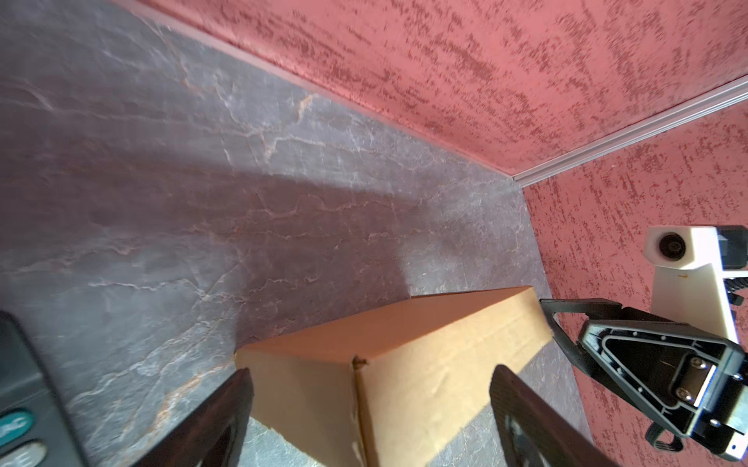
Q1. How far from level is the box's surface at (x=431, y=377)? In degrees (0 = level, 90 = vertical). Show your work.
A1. Normal (right, down, forward): [0.65, -0.25, -0.72]
Up: [0.66, -0.27, -0.70]
Result: 1°

